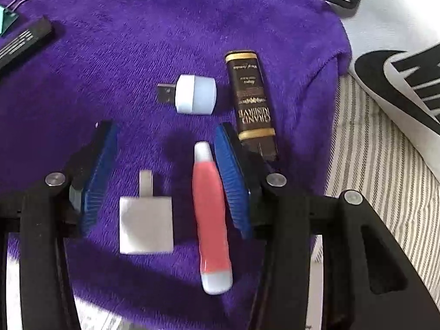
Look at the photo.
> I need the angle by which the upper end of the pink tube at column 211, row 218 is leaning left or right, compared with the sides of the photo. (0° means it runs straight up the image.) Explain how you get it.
Ends: upper column 201, row 141; lower column 218, row 294
Result: left by 6 degrees
